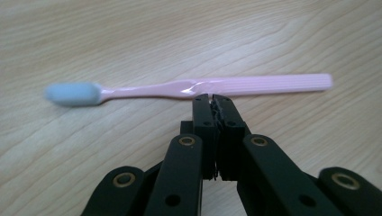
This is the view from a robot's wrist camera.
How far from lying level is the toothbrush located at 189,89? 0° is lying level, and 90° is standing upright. 1 degree
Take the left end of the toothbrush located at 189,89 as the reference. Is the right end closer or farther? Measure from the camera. farther
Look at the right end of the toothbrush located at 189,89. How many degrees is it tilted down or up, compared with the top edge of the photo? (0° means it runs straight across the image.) up by 3 degrees
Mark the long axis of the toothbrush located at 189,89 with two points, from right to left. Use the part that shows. 332,81 and 45,97
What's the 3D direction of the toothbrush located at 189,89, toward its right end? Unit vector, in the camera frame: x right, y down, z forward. [0.98, -0.07, 0.19]
